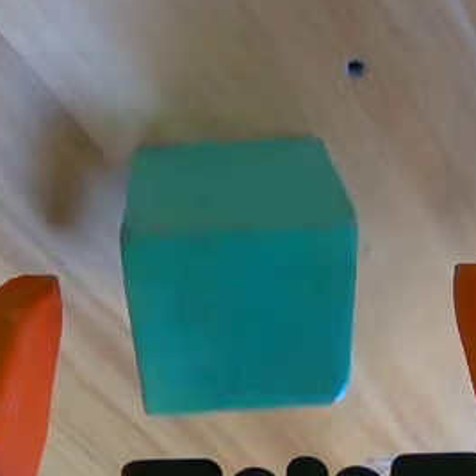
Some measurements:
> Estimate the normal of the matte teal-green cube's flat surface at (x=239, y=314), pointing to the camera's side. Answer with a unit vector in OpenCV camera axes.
[0.06, 0.47, -0.88]
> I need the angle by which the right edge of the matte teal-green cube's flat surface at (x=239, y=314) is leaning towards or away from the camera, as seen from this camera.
4° away
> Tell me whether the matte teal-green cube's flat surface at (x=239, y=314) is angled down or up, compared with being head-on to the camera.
down
